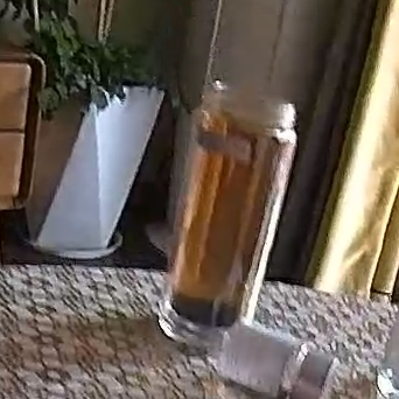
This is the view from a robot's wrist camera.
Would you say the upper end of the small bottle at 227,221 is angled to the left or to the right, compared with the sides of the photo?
Right.

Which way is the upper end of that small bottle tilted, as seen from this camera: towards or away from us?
Towards.

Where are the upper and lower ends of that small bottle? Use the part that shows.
257,92 and 196,351

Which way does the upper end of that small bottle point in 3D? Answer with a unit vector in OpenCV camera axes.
[0.21, -0.93, -0.31]

